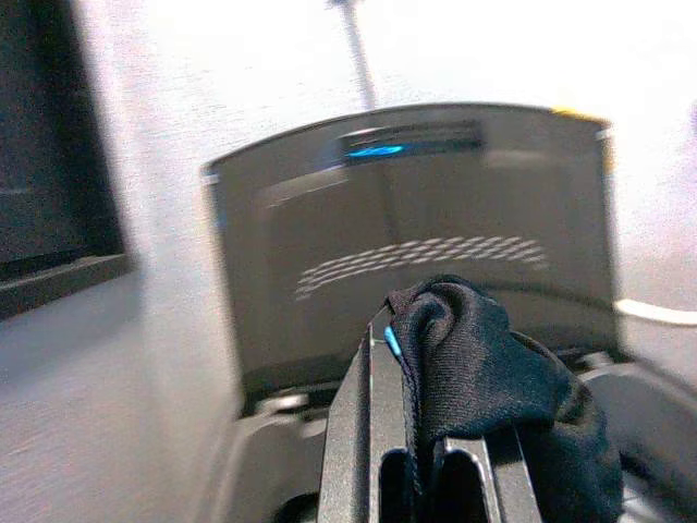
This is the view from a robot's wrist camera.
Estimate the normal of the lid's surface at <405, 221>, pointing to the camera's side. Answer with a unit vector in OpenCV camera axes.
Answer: (0.13, 0.15, -0.98)
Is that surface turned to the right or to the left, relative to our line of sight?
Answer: right
